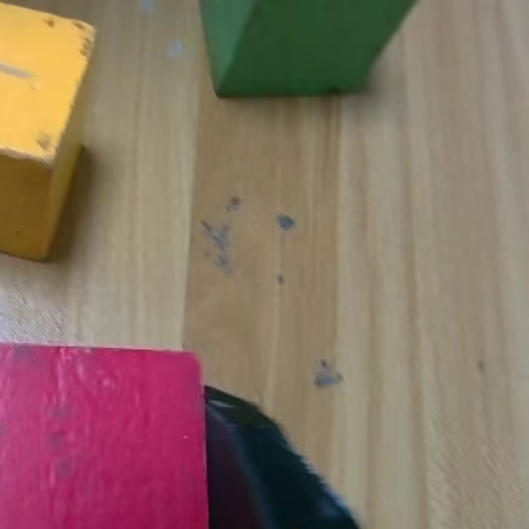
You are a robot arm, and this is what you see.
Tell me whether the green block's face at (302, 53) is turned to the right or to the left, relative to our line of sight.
right

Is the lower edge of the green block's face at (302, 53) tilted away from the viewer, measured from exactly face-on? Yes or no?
yes

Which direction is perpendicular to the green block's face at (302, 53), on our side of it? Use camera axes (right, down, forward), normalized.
[0.18, 0.88, -0.45]

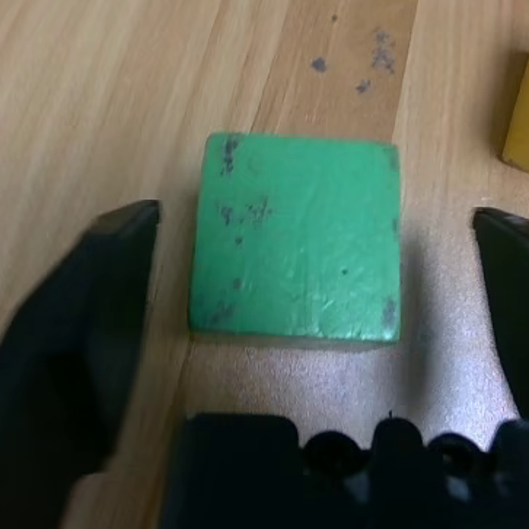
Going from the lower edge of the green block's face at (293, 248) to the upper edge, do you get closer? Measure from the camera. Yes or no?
no

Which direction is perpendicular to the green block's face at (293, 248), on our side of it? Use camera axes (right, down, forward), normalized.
[0.01, -0.22, -0.98]

